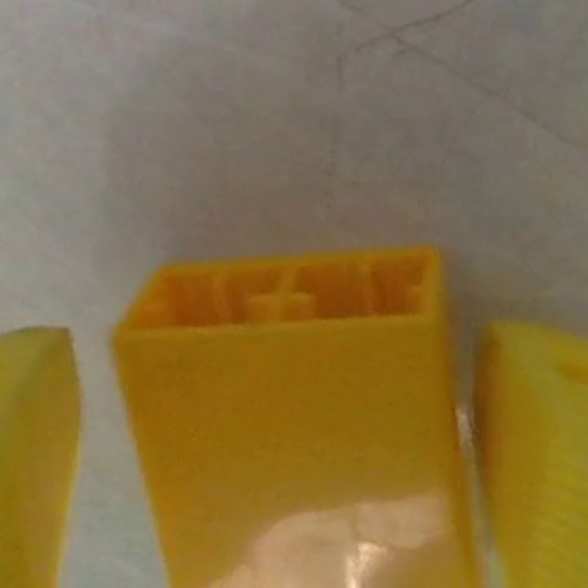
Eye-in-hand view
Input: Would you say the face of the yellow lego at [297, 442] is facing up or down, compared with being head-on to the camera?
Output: down
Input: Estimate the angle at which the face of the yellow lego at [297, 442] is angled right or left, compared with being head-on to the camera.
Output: left by 11 deg
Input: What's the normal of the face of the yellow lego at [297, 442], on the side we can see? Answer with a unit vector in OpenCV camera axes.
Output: [-0.15, 0.49, -0.86]
